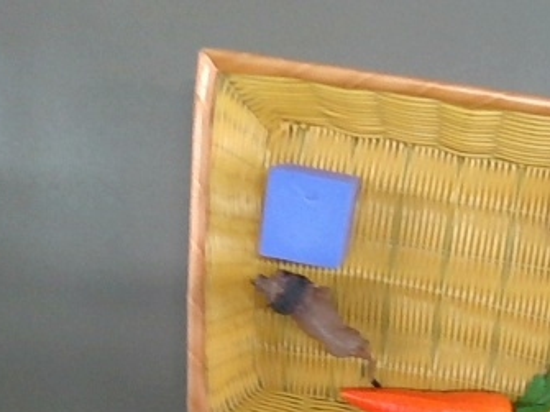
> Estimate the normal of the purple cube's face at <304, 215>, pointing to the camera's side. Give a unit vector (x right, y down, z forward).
(-0.22, 0.07, -0.97)
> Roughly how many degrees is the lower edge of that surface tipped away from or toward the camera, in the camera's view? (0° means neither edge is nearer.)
5 degrees away.
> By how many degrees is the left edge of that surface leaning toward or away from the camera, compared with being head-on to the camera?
10 degrees away.
